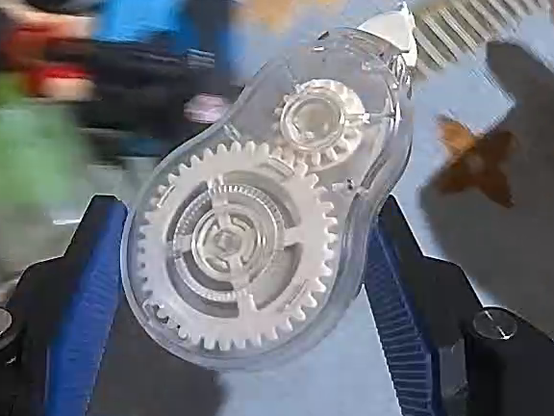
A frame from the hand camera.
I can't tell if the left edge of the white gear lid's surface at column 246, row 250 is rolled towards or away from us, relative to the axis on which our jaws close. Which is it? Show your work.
Normal (right, down, forward): x=-0.10, y=-0.18, z=-0.98
Line between the fingertips: x=1.00, y=-0.01, z=0.08
Result: Away
